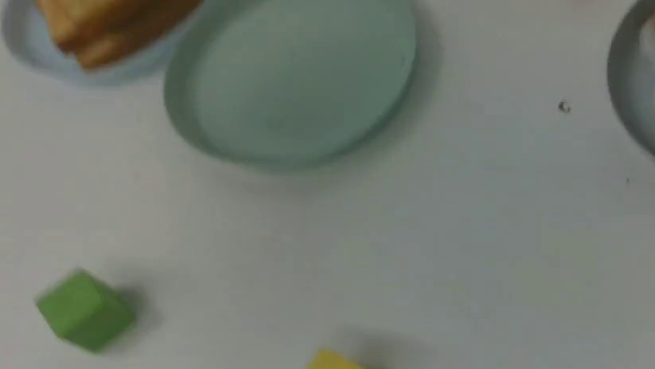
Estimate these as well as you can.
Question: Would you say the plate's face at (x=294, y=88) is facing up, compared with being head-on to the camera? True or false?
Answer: True

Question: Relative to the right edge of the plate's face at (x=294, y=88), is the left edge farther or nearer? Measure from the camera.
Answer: Farther

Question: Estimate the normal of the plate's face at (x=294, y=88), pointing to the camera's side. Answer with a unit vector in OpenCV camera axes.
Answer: [-0.35, -0.53, -0.77]

